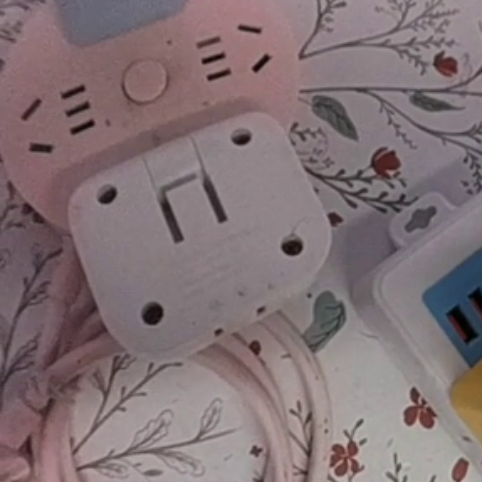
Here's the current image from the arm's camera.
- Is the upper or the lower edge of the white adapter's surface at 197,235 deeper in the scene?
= Upper
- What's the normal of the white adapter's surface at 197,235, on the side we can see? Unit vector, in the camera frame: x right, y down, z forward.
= x=-0.02, y=-0.38, z=-0.93
